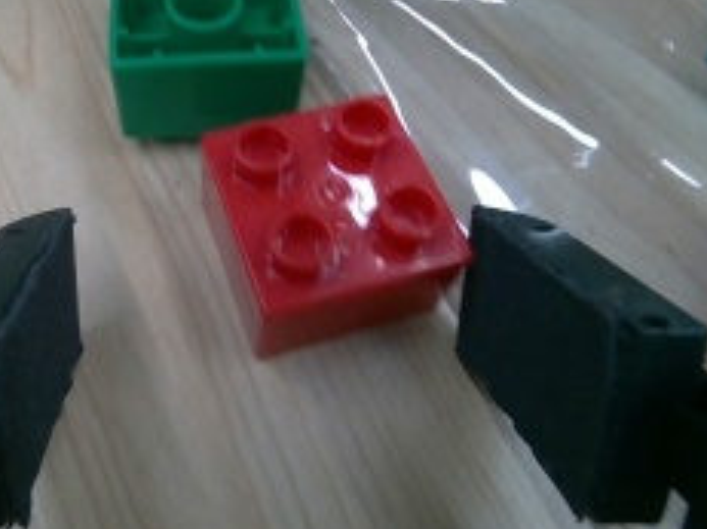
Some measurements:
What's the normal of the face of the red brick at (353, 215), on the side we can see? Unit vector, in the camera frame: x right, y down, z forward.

(0.18, -0.38, -0.91)

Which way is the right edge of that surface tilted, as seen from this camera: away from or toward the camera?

away

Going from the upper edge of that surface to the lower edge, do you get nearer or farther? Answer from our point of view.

nearer

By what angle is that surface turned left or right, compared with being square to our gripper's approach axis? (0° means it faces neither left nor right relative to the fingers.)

1 degree left

